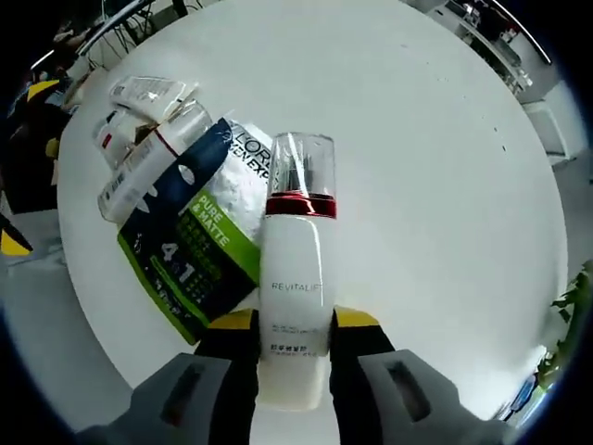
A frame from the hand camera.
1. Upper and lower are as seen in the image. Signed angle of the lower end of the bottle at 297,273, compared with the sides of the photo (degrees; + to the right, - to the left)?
-3
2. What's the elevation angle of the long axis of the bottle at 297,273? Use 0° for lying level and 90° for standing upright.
1 degree
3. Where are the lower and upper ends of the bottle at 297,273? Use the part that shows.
290,410 and 303,133
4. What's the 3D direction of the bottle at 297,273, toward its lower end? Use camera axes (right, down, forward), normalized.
[-0.04, 0.99, -0.17]
